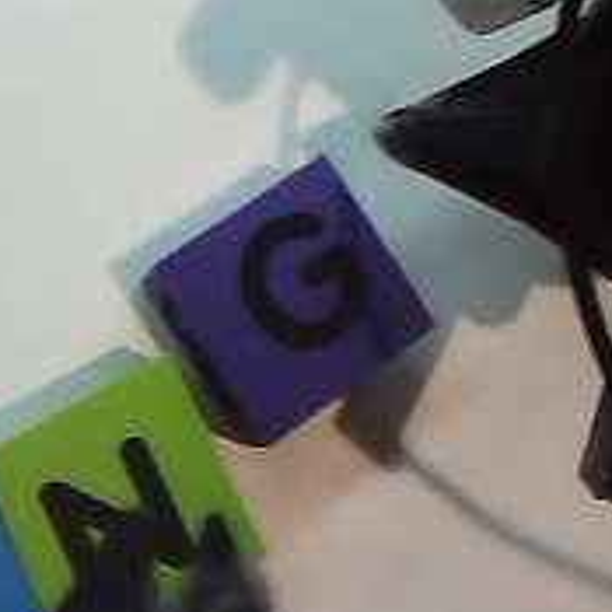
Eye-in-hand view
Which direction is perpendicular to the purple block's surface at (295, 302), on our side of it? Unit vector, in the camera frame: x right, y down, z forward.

[0.15, -0.07, -0.99]

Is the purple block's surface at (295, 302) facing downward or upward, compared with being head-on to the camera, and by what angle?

4° up.

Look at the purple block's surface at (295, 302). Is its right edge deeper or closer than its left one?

Deeper.

